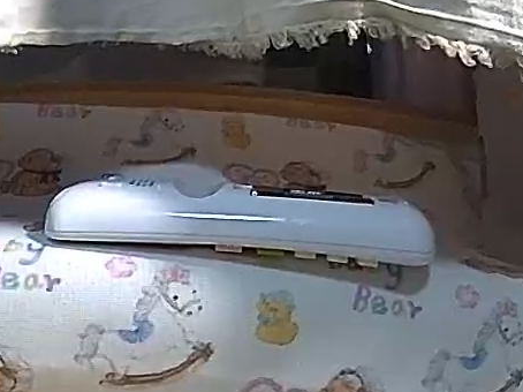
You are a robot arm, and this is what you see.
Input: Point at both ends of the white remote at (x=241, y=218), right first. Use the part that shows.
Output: (x=436, y=244) and (x=43, y=205)
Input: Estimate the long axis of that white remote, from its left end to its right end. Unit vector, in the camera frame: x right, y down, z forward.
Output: [1.00, 0.07, 0.02]
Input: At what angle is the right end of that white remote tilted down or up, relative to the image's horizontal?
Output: down by 6 degrees
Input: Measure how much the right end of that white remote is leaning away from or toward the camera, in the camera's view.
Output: 0 degrees
